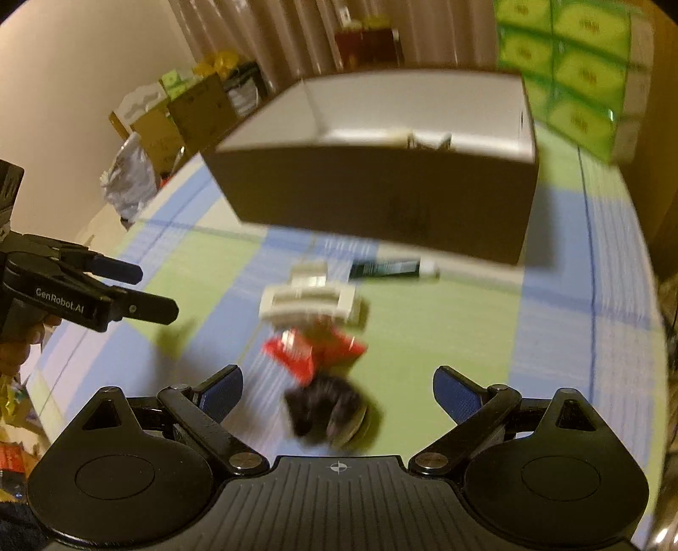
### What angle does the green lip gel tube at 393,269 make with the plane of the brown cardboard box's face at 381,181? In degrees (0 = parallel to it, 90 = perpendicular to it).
10°

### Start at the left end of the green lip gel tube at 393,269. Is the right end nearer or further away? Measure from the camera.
Nearer

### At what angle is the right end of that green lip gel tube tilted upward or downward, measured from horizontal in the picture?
0°

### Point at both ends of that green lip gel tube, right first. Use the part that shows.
438,268 and 348,269

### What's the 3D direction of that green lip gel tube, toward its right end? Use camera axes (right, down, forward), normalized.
[0.91, -0.01, -0.41]

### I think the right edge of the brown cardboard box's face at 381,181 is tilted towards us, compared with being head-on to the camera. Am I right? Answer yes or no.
Yes

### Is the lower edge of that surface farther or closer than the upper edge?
Farther

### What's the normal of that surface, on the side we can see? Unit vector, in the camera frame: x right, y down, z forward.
[-0.40, 0.78, -0.47]

